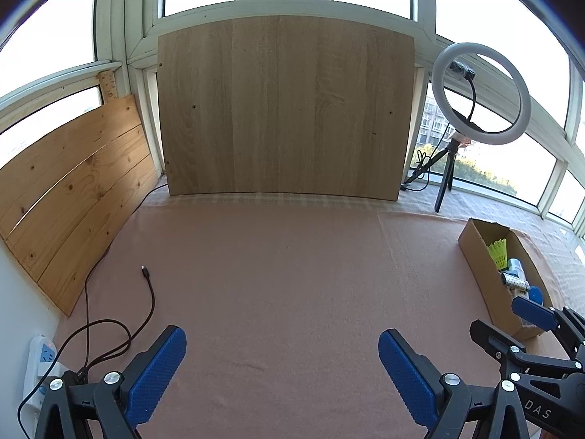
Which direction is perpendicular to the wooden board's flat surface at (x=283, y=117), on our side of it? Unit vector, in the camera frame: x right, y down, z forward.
[-0.01, 0.44, -0.90]
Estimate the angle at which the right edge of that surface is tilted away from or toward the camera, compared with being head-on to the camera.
2° toward the camera
